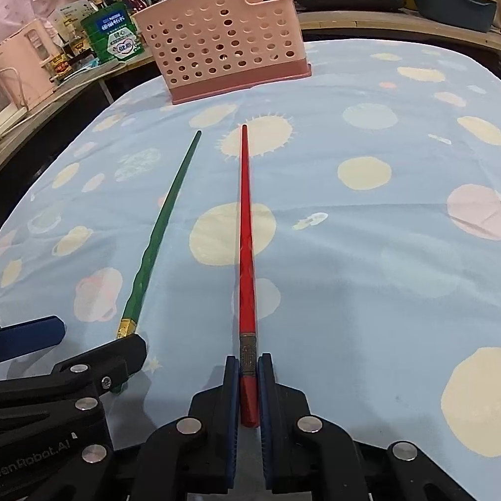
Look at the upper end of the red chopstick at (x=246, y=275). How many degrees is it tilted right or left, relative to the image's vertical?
left by 1°
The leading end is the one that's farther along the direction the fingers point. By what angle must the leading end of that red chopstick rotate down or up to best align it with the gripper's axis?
turn it down by 41°
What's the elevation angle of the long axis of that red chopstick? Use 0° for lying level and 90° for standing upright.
1°
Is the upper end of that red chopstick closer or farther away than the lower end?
farther away
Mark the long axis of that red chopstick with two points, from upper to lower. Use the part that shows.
(x=244, y=124) and (x=249, y=427)
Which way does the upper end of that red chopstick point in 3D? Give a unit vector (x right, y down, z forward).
(-0.02, -0.75, 0.67)
